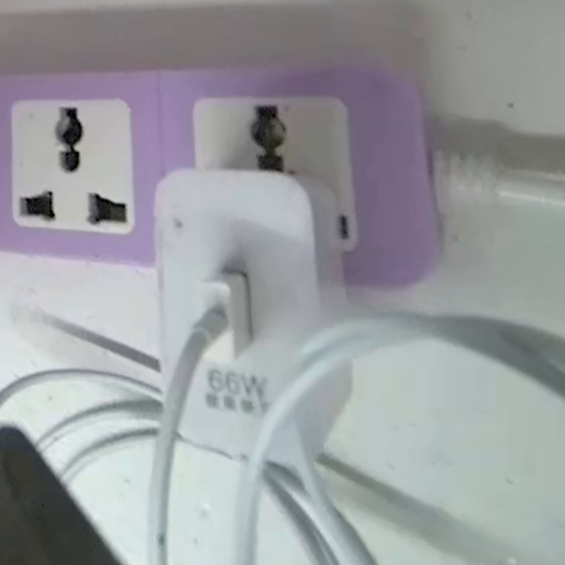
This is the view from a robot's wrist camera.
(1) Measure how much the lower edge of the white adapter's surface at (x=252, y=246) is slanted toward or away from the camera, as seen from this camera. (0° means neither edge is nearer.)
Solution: Away from the camera by 3°
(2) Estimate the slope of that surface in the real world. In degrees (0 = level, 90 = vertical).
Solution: 2°
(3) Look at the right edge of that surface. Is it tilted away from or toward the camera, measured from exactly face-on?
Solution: Toward the camera
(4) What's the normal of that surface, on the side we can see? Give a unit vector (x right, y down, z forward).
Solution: [-0.18, 0.08, -0.98]
